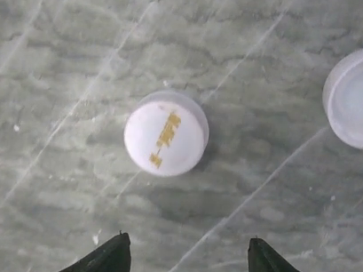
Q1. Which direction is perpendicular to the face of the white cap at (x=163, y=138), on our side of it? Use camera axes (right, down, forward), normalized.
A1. [-0.14, 0.31, -0.94]

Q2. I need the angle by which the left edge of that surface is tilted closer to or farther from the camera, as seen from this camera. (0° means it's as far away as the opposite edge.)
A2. Farther by 11°.

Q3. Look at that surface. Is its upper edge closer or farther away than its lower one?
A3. Closer.

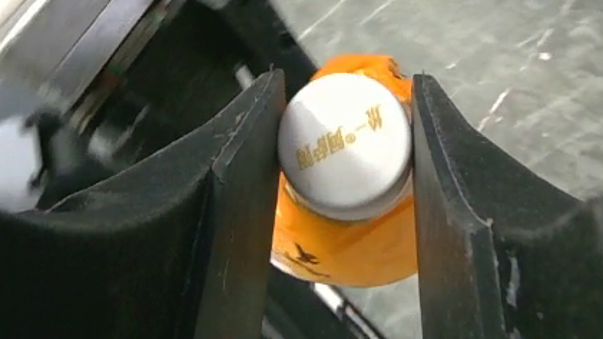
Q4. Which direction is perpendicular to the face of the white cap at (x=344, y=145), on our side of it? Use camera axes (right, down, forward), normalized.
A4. [-0.19, -0.11, -0.98]

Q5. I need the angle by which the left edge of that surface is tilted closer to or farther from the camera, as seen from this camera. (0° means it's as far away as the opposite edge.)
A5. Farther by 7°.

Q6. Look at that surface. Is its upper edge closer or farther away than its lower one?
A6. Farther away.

